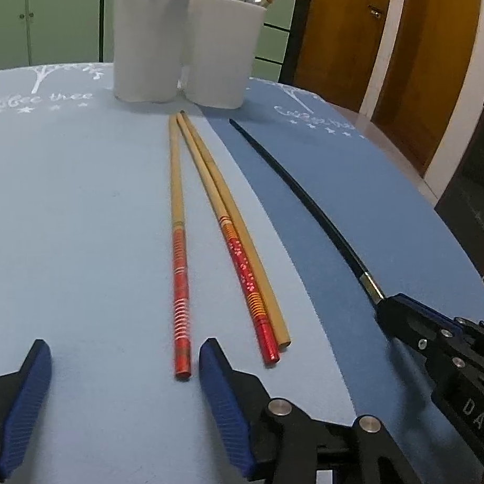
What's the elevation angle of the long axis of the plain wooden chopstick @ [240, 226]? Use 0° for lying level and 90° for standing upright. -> 0 degrees
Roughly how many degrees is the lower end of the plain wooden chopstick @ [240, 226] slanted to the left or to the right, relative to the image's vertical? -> Right by 24 degrees
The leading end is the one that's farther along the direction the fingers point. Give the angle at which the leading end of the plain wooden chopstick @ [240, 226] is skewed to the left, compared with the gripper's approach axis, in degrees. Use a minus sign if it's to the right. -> 4
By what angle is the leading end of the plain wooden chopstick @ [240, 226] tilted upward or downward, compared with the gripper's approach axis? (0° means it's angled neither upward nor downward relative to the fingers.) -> Up by 34 degrees
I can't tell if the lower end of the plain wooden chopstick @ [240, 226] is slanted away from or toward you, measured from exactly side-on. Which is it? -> Toward
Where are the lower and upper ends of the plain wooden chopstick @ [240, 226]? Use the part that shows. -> [286, 347] and [182, 111]
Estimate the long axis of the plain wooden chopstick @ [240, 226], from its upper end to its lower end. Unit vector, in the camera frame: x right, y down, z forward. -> (0.30, 0.72, -0.63)
